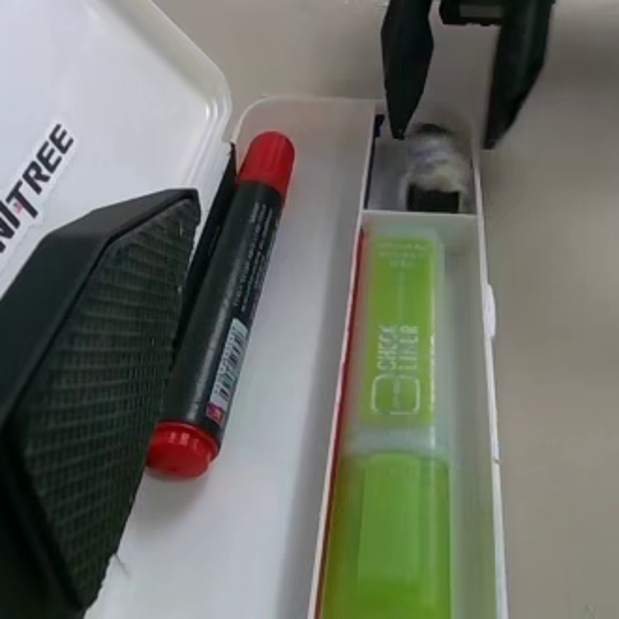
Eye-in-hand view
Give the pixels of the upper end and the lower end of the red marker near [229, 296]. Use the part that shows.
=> [276, 133] and [177, 475]
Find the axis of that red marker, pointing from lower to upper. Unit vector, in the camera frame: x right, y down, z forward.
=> x=0.13, y=-0.76, z=0.64
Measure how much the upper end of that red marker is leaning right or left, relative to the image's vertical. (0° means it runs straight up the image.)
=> 16° right
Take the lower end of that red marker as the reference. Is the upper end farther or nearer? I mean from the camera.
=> farther
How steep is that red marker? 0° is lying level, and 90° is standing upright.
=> 1°
